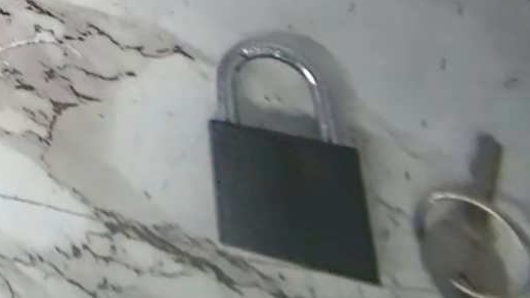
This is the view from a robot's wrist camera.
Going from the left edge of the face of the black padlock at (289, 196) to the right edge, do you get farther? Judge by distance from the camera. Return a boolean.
True

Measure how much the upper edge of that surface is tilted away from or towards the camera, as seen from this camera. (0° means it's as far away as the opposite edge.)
5° away from the camera.

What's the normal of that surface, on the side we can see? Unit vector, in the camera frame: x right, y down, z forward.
(0.13, -0.12, -0.98)

